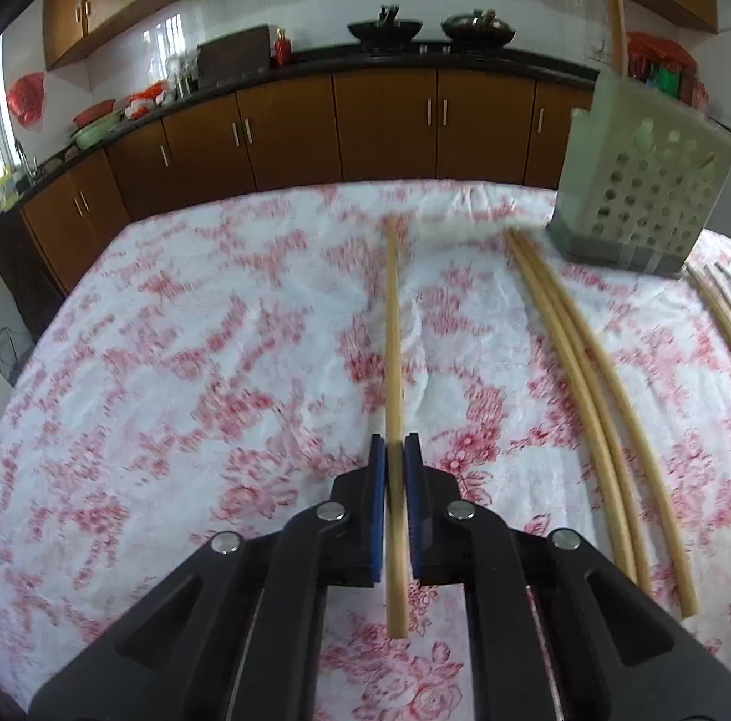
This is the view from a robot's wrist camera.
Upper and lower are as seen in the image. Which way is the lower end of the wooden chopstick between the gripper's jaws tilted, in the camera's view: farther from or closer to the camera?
Closer.
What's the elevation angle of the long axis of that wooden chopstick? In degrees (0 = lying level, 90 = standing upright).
3 degrees.
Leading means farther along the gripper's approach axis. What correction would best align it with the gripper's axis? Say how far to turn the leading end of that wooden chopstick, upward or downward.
Turn it down by 33 degrees.
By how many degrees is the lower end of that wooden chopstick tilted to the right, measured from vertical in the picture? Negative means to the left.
1
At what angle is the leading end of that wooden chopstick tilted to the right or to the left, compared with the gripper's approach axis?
0 degrees.
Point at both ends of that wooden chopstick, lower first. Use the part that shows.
(398, 639) and (391, 217)
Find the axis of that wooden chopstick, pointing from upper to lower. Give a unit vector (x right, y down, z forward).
(-0.04, 0.75, -0.66)
